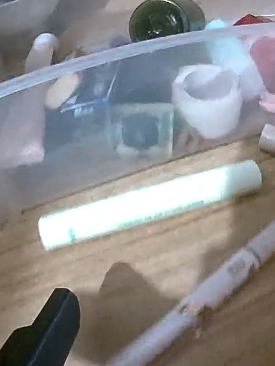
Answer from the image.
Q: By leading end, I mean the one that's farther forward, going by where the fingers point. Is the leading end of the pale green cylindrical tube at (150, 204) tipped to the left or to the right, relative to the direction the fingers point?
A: Right
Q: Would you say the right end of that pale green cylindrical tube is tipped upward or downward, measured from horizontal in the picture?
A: Up
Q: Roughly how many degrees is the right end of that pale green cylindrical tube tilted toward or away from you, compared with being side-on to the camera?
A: Away by 7 degrees
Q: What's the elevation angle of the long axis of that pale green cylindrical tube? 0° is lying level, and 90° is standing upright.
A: 1 degree
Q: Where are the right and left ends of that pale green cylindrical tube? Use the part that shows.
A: (261, 172) and (39, 237)
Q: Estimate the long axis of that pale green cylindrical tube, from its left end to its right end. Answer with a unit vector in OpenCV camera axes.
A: x=0.96, y=-0.27, z=0.09
